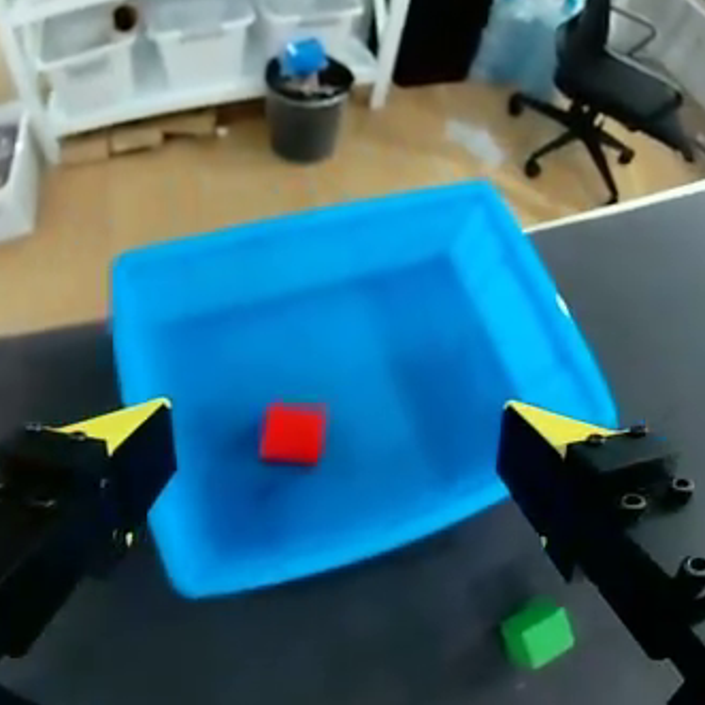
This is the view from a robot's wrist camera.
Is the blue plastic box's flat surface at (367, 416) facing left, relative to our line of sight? No.
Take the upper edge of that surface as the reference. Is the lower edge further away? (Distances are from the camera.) No.
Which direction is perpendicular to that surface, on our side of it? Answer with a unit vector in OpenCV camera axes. (0.16, -0.32, -0.93)
